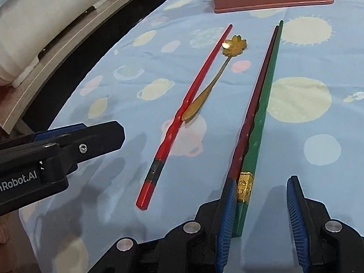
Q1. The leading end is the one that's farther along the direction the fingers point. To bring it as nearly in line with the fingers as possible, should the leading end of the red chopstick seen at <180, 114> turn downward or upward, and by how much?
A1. turn it 39 degrees down

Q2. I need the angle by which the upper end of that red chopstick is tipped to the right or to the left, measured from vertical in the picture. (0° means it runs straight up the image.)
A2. 26 degrees right

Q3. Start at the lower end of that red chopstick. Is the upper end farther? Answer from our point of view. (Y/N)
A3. Y

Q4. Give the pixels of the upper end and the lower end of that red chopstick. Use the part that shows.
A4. <231, 24> and <140, 209>

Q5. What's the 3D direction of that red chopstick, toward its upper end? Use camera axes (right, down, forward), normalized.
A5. x=0.37, y=-0.81, z=0.46

